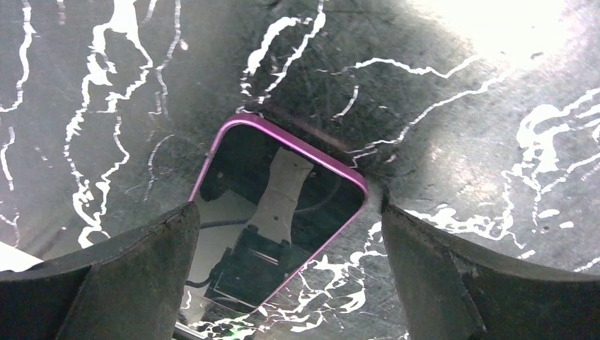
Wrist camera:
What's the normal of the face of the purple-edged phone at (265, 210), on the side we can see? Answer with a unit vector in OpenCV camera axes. (-0.17, 0.61, -0.78)
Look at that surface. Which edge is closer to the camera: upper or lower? Upper
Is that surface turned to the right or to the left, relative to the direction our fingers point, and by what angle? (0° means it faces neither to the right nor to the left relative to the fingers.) 11° left
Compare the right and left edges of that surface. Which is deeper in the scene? Left
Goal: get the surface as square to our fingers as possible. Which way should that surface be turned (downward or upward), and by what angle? Turn it 12° down
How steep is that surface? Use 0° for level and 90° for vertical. 2°
